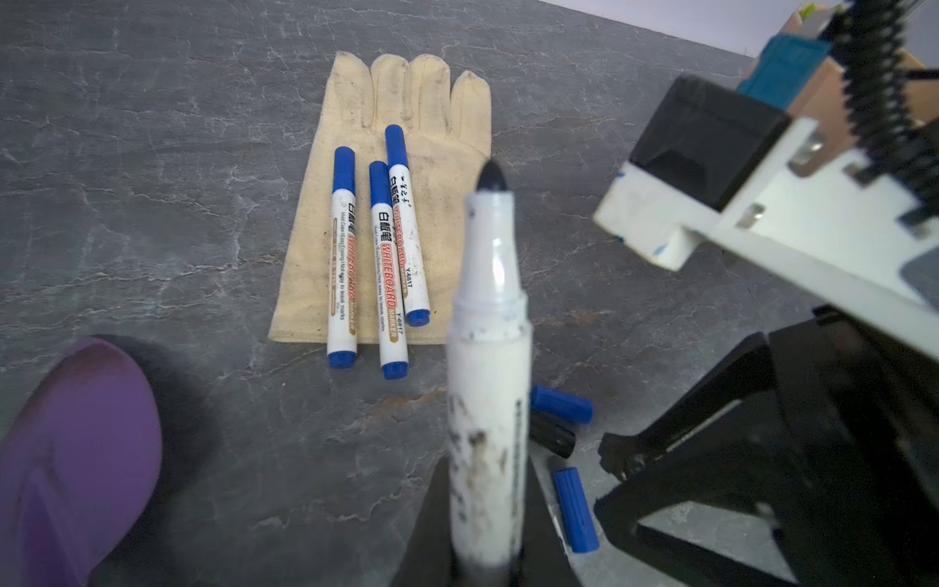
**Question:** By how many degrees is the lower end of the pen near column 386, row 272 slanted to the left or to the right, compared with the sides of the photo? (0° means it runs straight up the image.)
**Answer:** Right by 5 deg

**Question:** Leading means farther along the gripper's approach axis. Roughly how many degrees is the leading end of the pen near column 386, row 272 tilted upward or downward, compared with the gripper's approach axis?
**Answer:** Up by 37 deg

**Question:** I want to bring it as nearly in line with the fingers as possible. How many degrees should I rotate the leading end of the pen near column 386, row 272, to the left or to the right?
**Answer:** Turn it right by 13 deg

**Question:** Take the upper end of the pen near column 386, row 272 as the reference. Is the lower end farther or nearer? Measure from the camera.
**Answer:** Nearer

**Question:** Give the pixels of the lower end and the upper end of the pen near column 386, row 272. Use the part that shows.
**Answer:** column 395, row 379 and column 377, row 161

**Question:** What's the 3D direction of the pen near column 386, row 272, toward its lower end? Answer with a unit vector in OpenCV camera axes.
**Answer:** (0.18, 0.89, -0.42)

